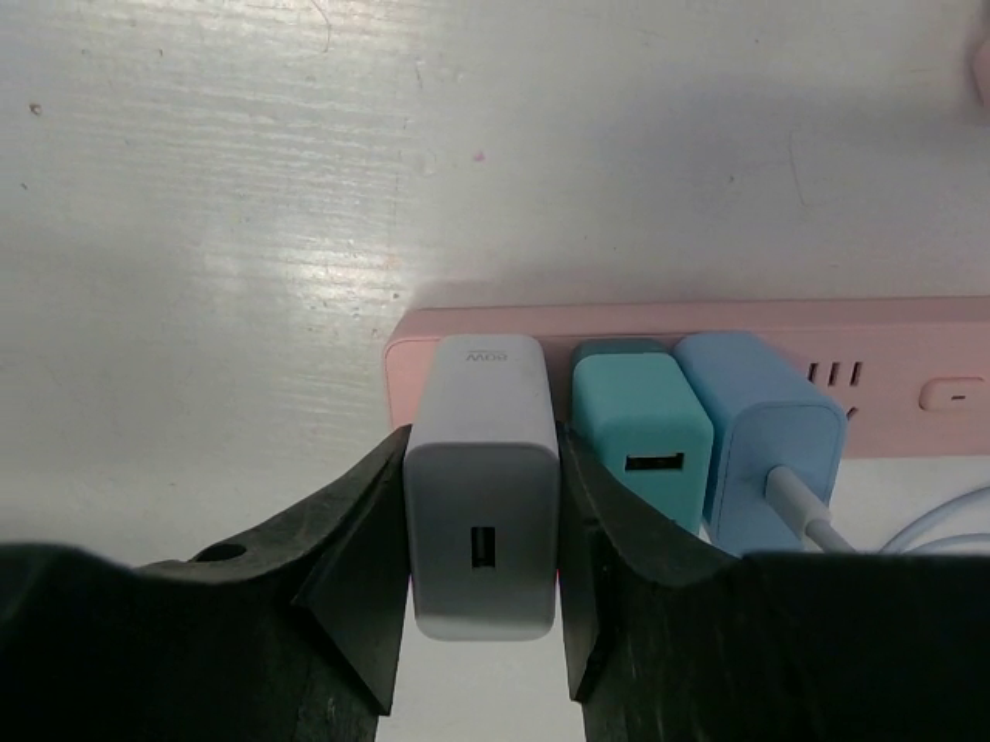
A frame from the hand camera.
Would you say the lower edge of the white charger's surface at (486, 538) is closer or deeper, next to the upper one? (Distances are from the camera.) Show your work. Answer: Normal (right, down, forward): x=0.05, y=0.37, z=-0.93
Result: Deeper
